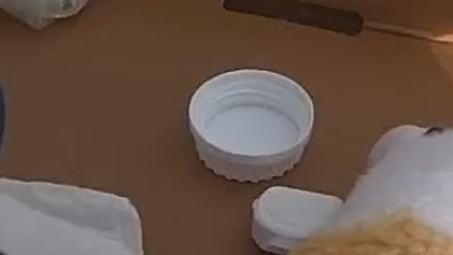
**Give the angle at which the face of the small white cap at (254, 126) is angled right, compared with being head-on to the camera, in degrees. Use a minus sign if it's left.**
-3

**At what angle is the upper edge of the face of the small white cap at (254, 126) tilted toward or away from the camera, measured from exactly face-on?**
37° away

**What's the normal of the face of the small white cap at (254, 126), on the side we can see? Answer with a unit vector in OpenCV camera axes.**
x=-0.06, y=-0.59, z=-0.80

